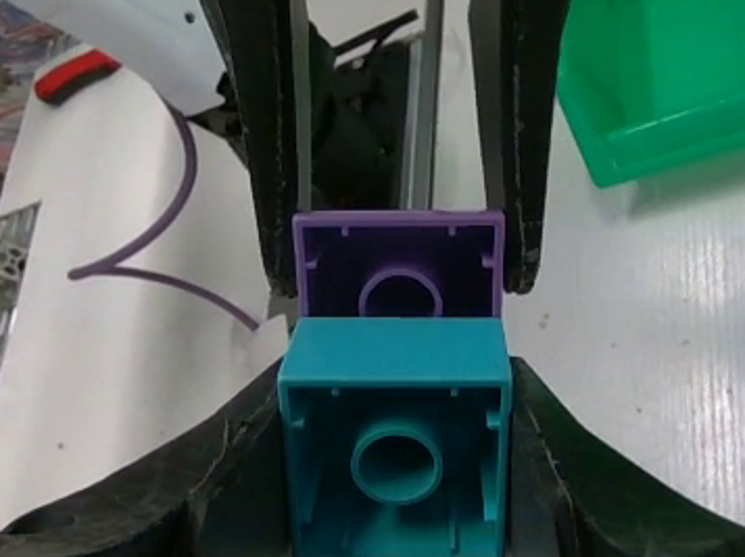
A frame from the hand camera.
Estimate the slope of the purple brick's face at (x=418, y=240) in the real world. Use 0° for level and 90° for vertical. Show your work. Normal (right, down, forward): [-0.08, 0.52, -0.85]
Up: [-0.62, -0.33, -0.71]
Result: 62°
